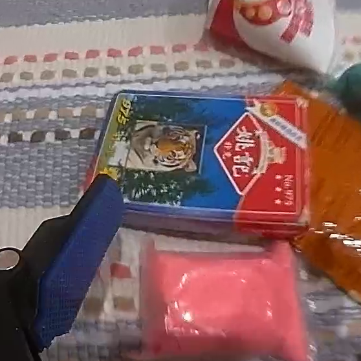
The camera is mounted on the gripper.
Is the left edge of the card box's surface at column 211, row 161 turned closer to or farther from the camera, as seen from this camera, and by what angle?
farther by 2 degrees
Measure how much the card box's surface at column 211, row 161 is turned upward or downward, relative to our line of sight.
up by 29 degrees
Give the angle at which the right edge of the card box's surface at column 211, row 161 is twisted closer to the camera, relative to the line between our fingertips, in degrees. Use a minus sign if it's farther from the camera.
-2
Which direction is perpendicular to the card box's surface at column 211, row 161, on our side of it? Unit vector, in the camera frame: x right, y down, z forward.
[-0.10, -0.44, -0.89]
